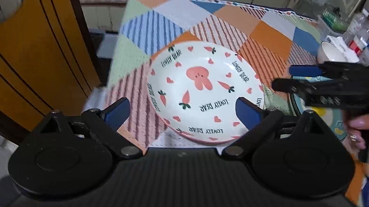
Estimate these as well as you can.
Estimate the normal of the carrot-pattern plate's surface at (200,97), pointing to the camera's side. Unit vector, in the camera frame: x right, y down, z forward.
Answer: x=0.17, y=-0.47, z=-0.86
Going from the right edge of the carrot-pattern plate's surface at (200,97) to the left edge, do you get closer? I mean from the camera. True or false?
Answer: True.
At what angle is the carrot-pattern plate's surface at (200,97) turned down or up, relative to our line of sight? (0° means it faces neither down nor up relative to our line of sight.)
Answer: 31° up.
